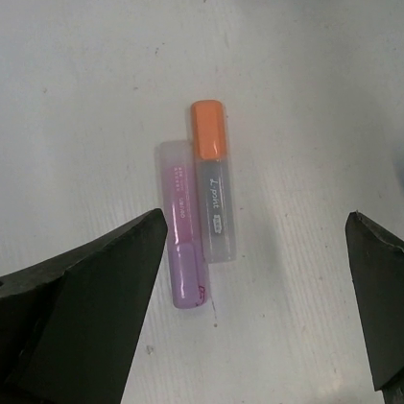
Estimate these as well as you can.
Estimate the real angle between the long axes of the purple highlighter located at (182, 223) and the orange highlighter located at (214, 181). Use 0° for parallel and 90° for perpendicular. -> 6 degrees
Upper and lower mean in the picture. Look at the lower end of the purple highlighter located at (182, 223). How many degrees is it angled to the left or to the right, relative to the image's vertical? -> to the right by 6 degrees
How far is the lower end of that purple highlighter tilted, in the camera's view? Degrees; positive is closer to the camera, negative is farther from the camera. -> 5
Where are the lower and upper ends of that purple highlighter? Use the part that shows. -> (191, 308) and (173, 141)
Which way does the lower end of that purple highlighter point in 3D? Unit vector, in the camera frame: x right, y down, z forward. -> [0.12, 0.99, -0.13]
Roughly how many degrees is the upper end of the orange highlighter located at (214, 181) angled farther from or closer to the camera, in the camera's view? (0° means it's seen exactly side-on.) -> farther from the camera by 4 degrees
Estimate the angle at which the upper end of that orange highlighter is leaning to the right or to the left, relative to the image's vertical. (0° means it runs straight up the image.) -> to the left by 6 degrees
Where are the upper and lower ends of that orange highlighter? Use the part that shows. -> (206, 100) and (222, 261)
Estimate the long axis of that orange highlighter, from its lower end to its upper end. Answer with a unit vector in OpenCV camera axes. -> [-0.10, -0.99, 0.02]
